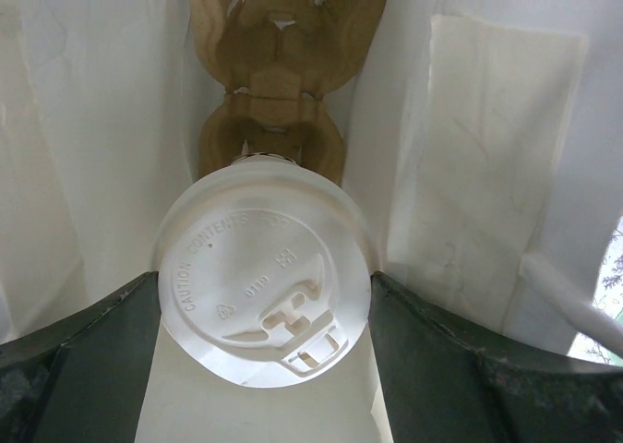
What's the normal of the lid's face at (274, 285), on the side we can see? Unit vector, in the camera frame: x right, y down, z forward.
(0.06, 0.25, -0.97)
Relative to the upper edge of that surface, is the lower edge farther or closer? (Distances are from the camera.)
farther
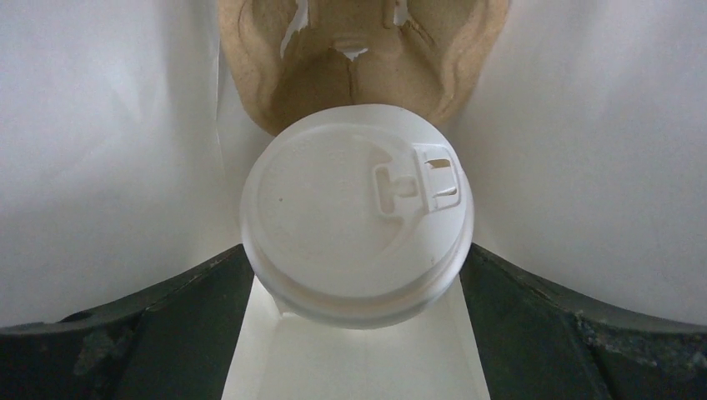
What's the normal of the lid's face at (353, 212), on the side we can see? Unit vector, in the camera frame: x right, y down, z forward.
(-0.07, -0.30, -0.95)
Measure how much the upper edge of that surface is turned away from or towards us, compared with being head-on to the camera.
16 degrees away
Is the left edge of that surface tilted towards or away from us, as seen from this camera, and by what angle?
4 degrees away
